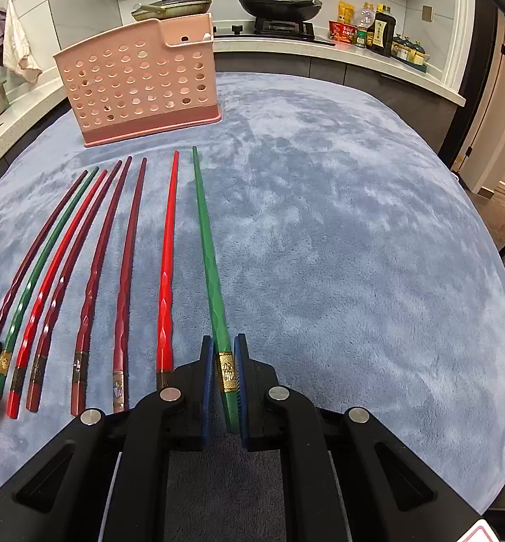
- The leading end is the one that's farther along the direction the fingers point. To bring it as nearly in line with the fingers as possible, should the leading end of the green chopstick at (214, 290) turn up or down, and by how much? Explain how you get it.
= Ends: upper (193, 146); lower (237, 434)
Axis, lower to upper (right, down, forward): (-0.21, -0.80, 0.56)
Fingers: (-0.10, -0.22, 0.97)
Result: turn it down by 41 deg
